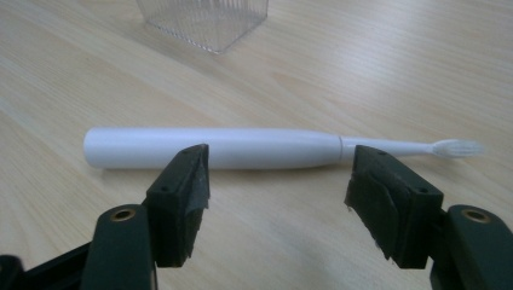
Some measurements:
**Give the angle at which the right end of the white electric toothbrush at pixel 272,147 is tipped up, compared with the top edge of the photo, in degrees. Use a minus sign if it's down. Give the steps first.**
Ends: right 480,150; left 84,144
Result: -1

